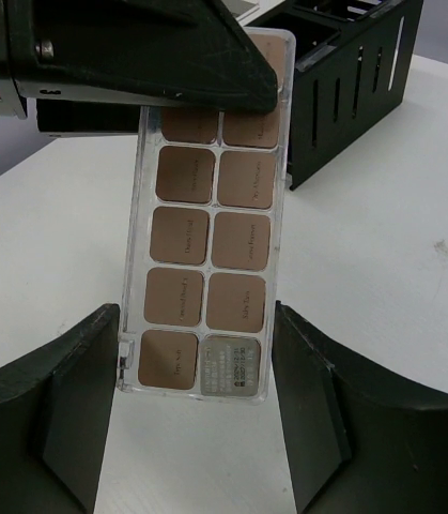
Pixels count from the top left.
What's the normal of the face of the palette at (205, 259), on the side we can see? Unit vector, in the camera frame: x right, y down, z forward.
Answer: [0.00, -0.04, -1.00]
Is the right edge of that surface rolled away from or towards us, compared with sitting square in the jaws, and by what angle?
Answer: 3° towards us
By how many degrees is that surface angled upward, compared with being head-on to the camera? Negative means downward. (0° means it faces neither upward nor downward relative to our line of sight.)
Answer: 2
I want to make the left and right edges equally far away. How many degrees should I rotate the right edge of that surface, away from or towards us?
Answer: Turn it 2° away from us
